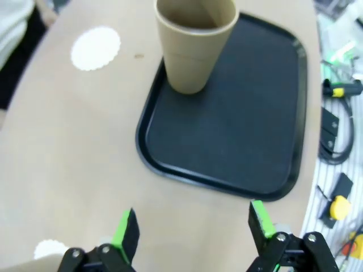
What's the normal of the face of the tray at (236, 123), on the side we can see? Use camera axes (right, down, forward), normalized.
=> (0.03, -0.21, -0.98)
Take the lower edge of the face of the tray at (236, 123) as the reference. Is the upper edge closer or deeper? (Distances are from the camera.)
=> Deeper
